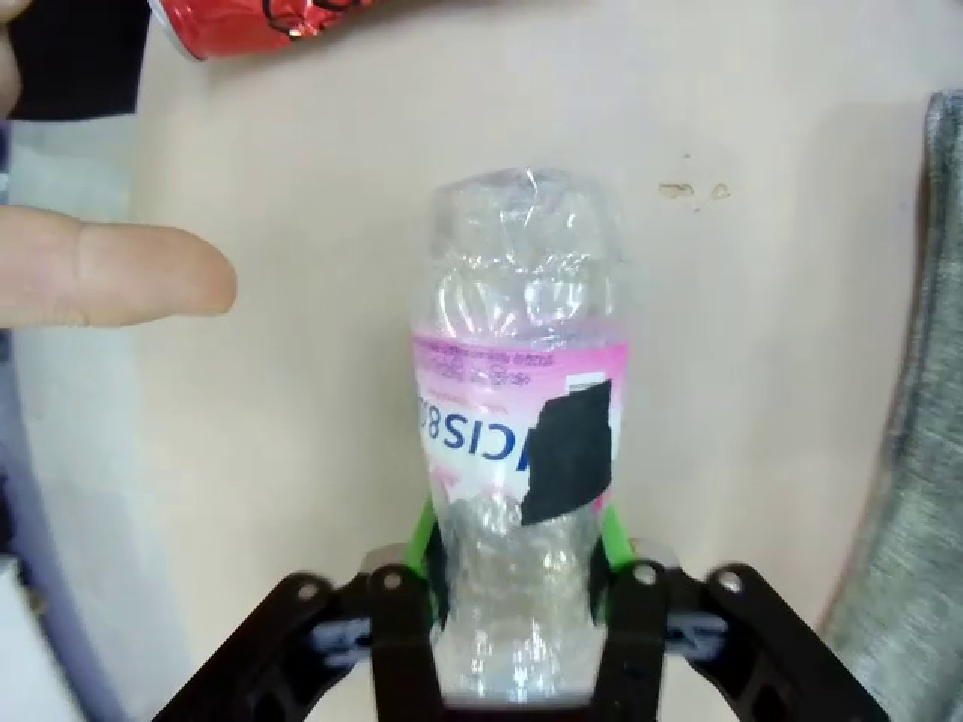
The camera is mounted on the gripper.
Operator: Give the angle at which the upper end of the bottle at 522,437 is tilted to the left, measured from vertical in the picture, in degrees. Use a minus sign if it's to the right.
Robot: 0
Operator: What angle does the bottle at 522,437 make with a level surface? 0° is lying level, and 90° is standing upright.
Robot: 2 degrees
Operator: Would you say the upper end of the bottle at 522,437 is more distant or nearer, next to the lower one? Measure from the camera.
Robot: nearer
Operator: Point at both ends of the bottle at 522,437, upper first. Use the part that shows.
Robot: 521,169 and 517,705
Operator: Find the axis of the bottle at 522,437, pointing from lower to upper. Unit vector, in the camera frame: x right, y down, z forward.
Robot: [-0.01, -0.98, -0.20]
